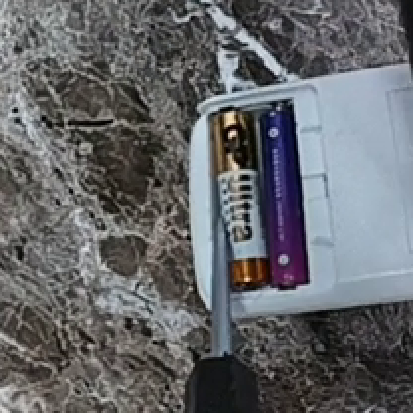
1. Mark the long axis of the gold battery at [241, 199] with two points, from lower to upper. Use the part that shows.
[252, 289] and [229, 109]
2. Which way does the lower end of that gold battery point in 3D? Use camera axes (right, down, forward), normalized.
[0.11, 0.98, -0.17]
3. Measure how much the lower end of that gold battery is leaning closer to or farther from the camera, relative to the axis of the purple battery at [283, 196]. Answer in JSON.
{"direction": "farther", "degrees": 4}
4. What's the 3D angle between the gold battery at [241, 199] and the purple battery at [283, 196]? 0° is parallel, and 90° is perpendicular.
5°
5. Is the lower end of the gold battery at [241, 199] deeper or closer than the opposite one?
closer
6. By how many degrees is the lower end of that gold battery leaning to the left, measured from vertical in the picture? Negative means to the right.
-7
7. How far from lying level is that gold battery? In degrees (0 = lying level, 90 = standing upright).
8°
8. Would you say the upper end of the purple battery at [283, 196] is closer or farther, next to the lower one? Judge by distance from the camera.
farther
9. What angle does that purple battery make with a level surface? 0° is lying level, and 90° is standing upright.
10°
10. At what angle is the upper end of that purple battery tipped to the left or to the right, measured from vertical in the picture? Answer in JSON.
{"direction": "left", "degrees": 4}
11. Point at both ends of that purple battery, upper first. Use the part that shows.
[275, 104] and [289, 288]
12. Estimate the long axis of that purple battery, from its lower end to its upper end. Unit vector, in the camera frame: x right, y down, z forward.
[-0.05, -0.97, 0.23]
